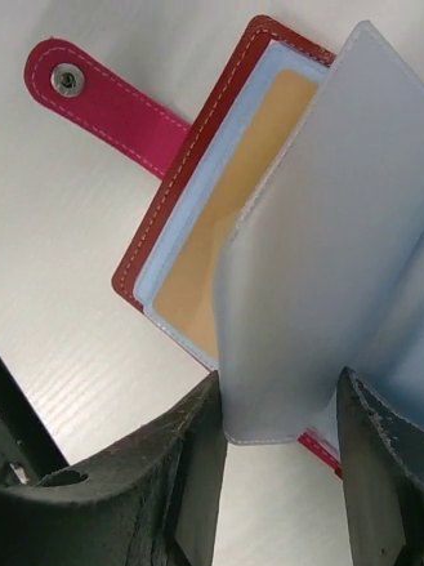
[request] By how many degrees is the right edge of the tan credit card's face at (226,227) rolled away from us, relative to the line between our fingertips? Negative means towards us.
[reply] -26
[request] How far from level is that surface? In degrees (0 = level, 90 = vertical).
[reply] 5°
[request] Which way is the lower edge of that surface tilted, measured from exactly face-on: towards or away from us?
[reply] towards us
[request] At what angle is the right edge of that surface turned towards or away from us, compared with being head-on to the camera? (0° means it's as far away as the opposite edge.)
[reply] towards us by 33°
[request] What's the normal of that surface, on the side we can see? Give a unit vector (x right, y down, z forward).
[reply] [-0.57, -0.08, -0.82]
